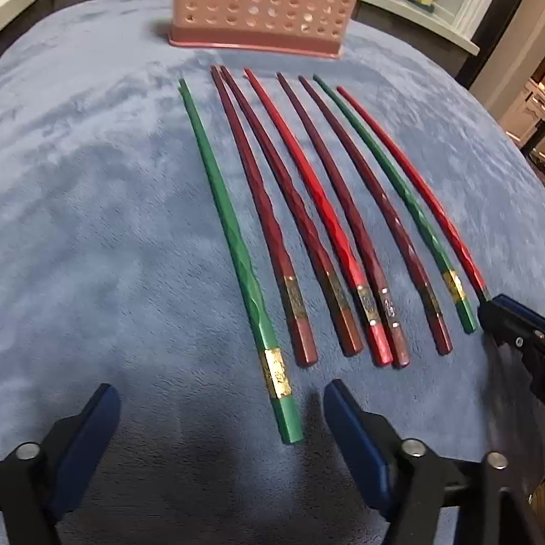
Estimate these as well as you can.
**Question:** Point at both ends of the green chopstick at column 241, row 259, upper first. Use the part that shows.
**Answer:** column 180, row 79 and column 294, row 442

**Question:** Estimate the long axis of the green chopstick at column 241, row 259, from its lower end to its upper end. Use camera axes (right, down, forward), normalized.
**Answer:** x=-0.30, y=-0.88, z=0.38

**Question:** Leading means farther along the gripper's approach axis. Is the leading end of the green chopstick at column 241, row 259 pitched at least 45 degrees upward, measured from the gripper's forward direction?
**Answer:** Yes

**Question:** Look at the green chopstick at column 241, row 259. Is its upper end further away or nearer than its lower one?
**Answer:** Further away

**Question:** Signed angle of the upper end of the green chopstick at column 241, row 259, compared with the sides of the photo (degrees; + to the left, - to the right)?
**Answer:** 17

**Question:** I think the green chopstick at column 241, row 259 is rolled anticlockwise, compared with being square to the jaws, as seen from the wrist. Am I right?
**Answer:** Yes

